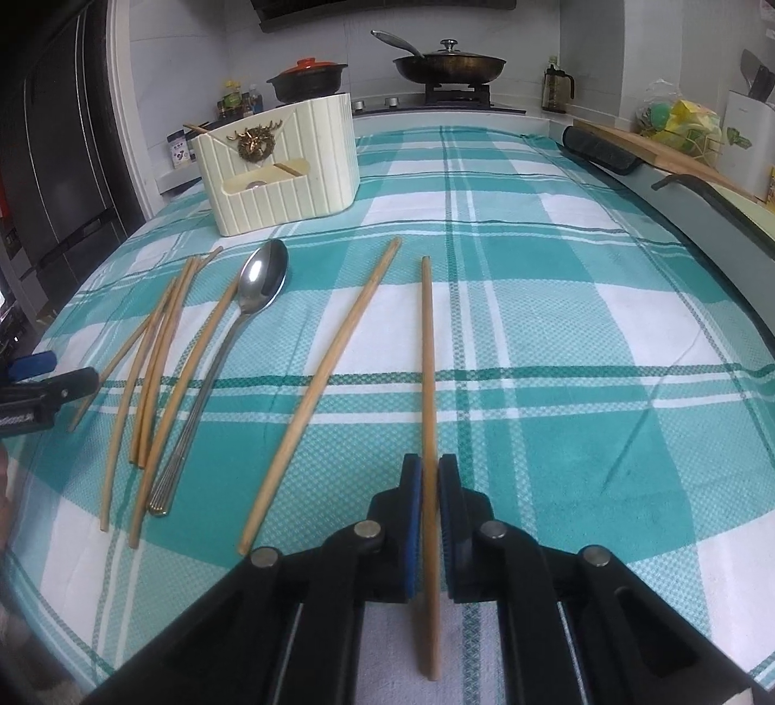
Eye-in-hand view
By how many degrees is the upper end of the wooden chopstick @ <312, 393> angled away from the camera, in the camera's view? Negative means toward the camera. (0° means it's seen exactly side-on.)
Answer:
37
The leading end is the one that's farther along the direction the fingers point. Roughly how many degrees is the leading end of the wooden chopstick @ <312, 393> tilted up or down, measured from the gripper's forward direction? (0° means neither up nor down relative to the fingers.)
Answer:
up by 37 deg
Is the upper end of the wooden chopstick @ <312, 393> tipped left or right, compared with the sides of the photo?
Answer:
right
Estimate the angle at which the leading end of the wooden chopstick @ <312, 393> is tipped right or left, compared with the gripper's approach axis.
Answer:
right by 16 deg
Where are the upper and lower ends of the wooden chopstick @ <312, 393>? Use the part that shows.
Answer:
<400, 238> and <243, 555>
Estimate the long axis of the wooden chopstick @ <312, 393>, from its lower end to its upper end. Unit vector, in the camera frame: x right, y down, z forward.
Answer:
[0.30, -0.72, 0.62]
